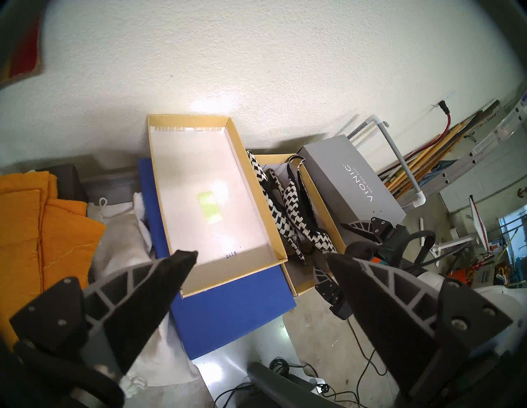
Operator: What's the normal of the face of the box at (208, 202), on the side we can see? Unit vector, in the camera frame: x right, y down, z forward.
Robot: (0.38, -0.43, -0.82)
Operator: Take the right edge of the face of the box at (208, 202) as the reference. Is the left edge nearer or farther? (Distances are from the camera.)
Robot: Nearer
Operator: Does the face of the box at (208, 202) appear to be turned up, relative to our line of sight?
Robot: Yep
